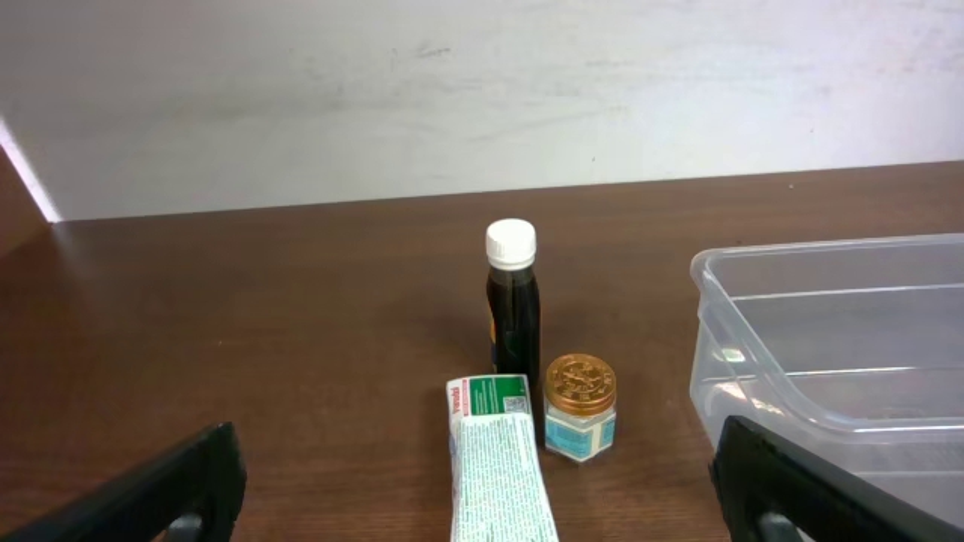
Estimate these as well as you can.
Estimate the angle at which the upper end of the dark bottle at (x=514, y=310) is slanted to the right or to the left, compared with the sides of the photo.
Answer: left by 5 degrees
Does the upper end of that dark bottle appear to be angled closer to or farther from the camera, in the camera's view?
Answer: closer
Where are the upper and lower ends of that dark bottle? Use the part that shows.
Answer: (x=506, y=219) and (x=521, y=403)
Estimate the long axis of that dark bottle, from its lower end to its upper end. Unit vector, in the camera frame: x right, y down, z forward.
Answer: x=-0.10, y=-0.92, z=-0.39
